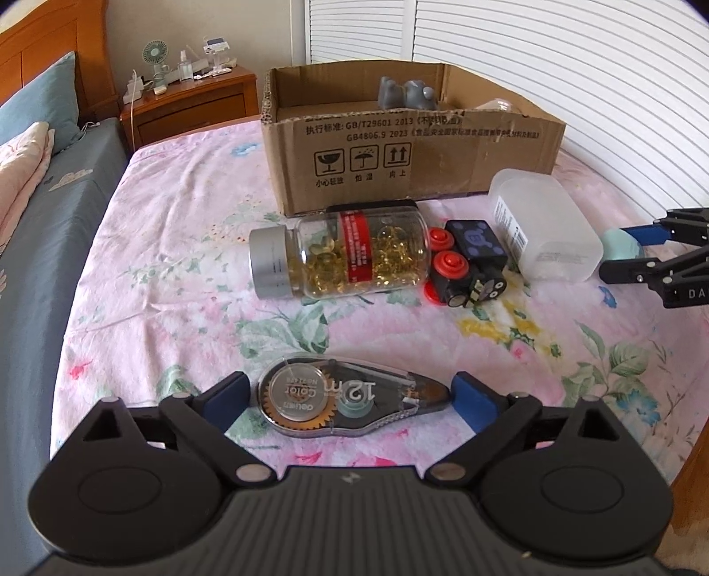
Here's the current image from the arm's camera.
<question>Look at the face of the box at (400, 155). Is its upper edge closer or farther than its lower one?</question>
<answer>closer</answer>
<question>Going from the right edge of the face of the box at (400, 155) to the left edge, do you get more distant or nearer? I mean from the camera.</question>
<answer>nearer</answer>
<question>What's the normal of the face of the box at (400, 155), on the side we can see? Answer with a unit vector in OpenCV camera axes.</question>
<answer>(0.24, 0.73, -0.64)</answer>
